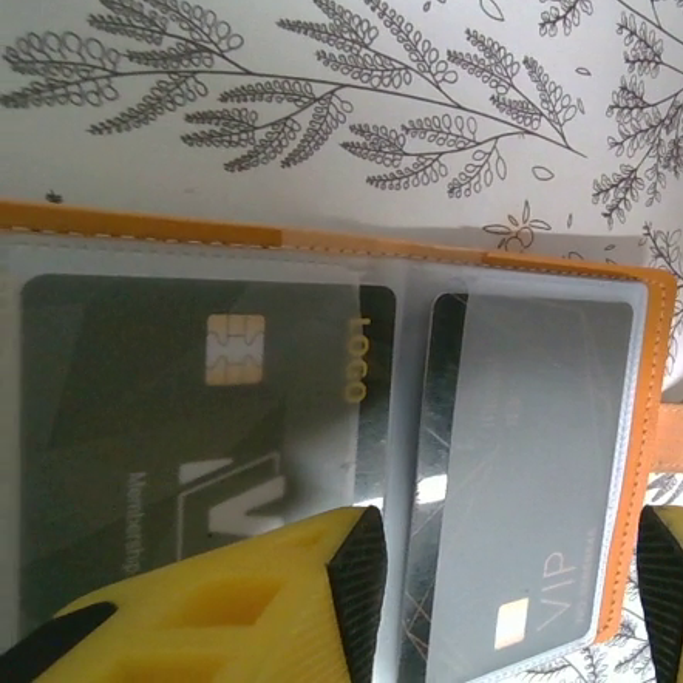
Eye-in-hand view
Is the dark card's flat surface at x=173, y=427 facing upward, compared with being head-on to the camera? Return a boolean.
false
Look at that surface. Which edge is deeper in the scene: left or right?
right
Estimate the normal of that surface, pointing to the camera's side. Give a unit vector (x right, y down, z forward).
x=0.37, y=0.19, z=-0.91
